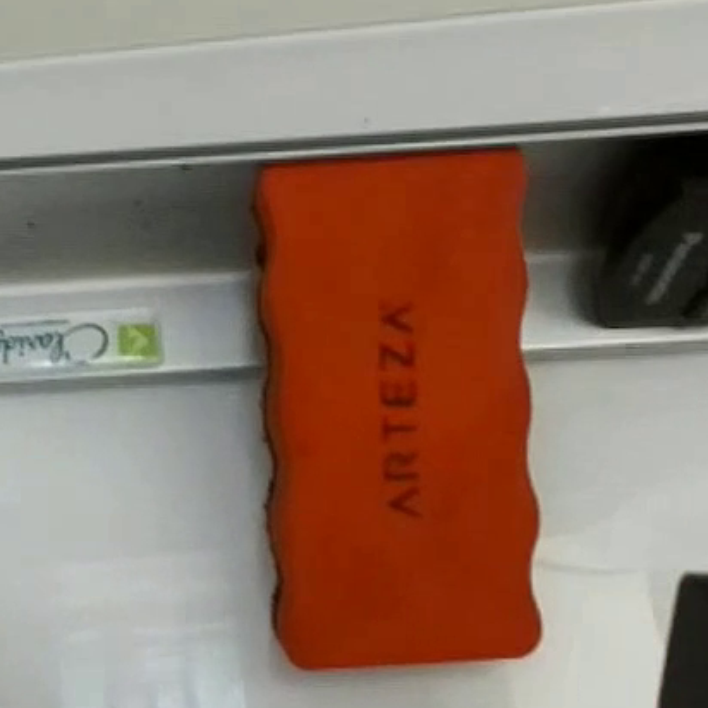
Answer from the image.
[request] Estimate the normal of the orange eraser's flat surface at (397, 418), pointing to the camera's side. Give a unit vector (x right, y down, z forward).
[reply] [0.16, -0.18, -0.97]
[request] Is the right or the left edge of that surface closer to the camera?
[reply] The left edge
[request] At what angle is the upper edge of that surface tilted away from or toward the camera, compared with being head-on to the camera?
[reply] Away from the camera by 8°
